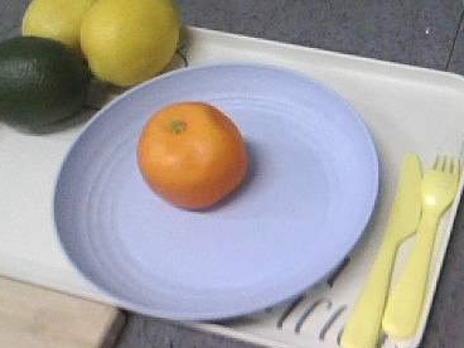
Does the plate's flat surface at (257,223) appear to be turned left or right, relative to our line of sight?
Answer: Left.
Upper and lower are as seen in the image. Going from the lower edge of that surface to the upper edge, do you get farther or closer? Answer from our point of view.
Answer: Farther.
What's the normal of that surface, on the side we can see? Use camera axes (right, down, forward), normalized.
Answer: [-0.17, -0.62, -0.77]
